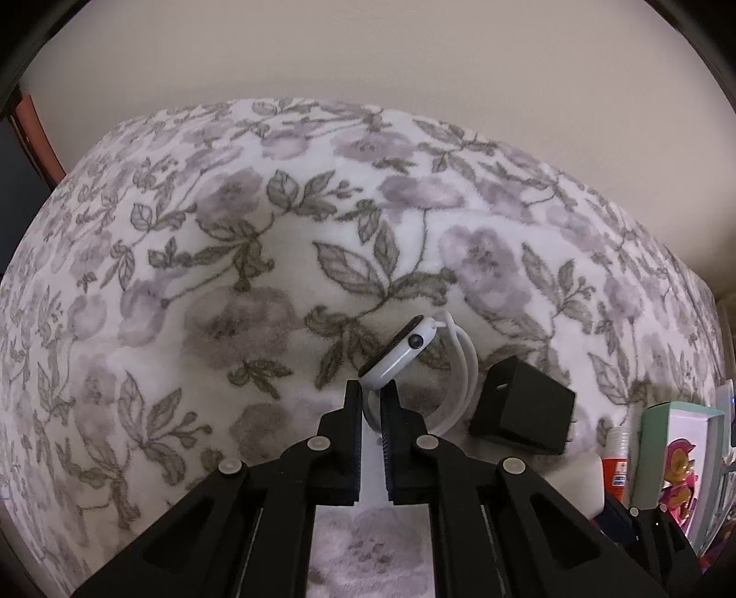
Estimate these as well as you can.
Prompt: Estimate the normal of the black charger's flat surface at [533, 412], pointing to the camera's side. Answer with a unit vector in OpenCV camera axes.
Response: (0.14, -0.39, -0.91)

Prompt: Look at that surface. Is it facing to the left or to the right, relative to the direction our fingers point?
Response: right

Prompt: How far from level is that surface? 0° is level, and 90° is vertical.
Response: 6 degrees

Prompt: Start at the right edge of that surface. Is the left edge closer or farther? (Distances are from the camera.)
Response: closer

